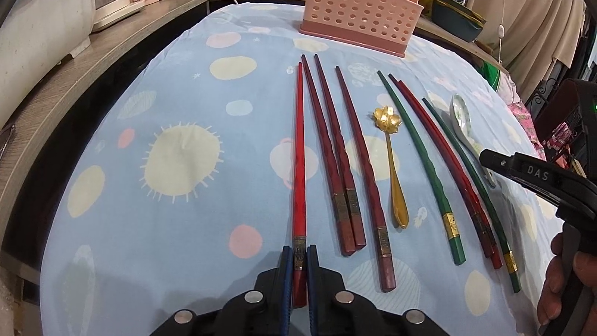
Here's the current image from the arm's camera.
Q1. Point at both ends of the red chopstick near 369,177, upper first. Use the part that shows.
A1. 336,66 and 389,291

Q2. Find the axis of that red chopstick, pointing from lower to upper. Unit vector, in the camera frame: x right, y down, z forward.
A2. [-0.03, -0.79, 0.61]

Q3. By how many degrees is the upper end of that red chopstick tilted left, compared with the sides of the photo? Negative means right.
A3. 13

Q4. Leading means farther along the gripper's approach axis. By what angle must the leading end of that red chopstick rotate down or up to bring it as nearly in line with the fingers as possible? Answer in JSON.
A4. {"turn": "down", "degrees": 44}

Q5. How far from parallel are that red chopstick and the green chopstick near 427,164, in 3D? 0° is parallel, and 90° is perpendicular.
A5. 1 degree.

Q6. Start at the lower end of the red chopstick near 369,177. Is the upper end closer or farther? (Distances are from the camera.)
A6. Farther.

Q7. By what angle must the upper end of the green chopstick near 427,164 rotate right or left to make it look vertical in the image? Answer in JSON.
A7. {"turn": "right", "degrees": 23}

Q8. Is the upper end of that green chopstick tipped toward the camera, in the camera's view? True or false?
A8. False.

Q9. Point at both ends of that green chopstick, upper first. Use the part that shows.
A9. 377,71 and 461,264

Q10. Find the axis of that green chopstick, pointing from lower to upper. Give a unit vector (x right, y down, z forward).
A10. [-0.06, -0.79, 0.61]

